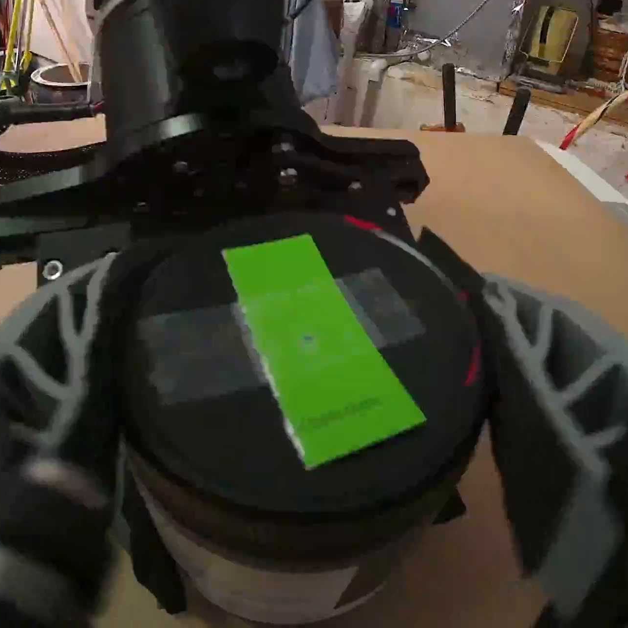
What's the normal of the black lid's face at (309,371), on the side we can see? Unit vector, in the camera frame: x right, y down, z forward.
[0.07, -0.62, -0.78]
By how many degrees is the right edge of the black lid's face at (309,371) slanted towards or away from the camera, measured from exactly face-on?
4 degrees away from the camera
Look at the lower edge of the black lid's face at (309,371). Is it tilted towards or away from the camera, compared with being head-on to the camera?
towards the camera
